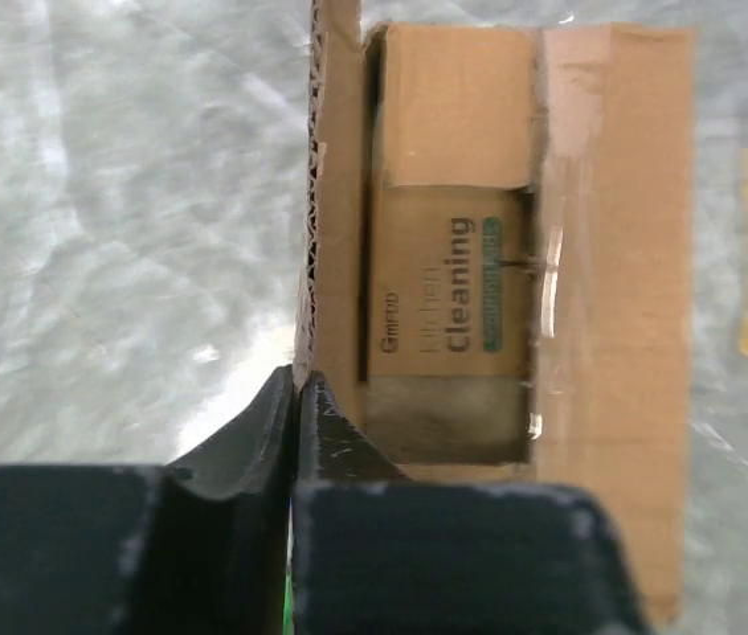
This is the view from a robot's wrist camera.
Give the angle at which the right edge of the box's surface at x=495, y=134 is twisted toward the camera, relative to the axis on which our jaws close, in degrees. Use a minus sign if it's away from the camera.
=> 10
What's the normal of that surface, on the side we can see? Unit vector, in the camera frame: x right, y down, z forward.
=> x=-0.08, y=0.06, z=-1.00
